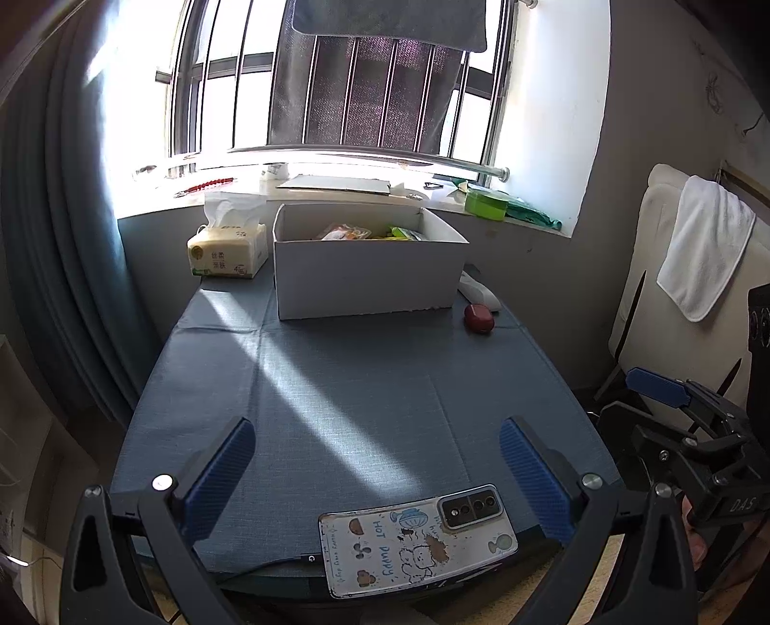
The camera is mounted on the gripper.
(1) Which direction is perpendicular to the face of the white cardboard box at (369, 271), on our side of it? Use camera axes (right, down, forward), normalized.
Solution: [0.31, 0.56, -0.77]
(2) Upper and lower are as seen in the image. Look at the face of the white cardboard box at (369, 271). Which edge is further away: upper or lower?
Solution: The lower edge
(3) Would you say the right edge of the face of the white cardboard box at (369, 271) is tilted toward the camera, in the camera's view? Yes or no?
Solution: No
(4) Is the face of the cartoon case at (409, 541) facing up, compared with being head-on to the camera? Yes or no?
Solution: Yes
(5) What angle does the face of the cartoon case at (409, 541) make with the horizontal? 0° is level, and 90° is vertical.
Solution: 1 degree
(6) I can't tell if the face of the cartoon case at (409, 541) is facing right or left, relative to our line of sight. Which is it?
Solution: Right
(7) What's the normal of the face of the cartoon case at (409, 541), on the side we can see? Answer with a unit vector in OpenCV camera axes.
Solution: [0.14, -0.82, -0.56]
